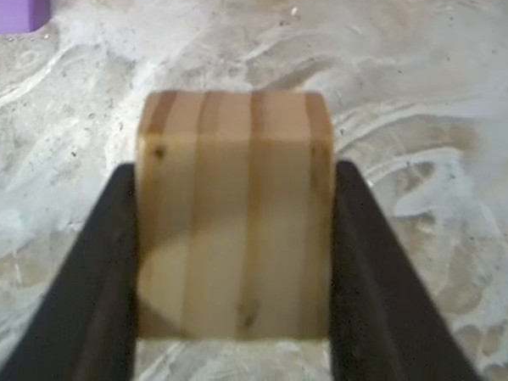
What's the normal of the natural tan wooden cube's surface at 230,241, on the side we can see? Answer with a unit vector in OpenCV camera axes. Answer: [0.04, 0.49, -0.87]
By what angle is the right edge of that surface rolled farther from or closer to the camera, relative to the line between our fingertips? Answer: 0 deg
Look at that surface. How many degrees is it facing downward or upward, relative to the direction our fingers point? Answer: 25 deg upward
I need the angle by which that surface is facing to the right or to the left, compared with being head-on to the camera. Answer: 0 deg
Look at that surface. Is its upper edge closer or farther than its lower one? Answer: Closer
